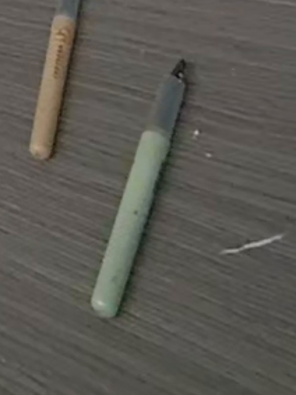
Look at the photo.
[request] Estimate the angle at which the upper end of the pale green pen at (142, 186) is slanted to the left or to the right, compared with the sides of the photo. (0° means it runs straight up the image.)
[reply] Right by 18 degrees
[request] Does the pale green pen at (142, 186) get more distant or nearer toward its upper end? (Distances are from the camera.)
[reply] More distant
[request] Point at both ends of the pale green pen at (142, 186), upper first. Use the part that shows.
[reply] (182, 61) and (99, 316)
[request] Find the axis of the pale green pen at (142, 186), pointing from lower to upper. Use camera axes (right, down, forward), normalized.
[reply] x=0.33, y=-0.82, z=0.46
